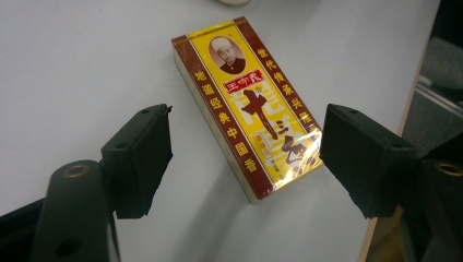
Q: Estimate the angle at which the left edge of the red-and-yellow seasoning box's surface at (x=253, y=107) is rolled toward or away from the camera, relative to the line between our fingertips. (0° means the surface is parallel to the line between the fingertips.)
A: Toward the camera by 7 degrees
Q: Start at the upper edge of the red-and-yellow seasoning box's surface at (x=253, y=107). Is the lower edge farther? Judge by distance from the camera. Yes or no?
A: No
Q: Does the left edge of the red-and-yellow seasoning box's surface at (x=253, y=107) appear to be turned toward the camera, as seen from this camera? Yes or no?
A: Yes
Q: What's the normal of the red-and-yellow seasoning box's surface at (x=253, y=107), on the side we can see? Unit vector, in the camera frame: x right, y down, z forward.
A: [0.13, -0.36, -0.92]
